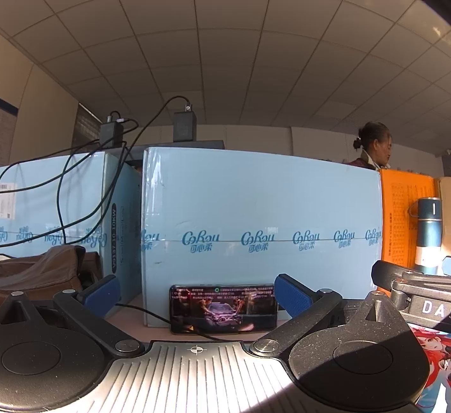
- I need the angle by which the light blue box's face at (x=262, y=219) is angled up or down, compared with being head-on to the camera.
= 2° up
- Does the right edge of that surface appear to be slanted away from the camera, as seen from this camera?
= Yes
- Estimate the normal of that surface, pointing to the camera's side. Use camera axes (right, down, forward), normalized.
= [0.22, -0.09, -0.97]
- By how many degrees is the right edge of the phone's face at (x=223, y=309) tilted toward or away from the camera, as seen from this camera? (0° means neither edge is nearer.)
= 7° away
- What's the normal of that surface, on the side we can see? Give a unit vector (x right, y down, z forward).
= [0.12, -0.27, -0.95]
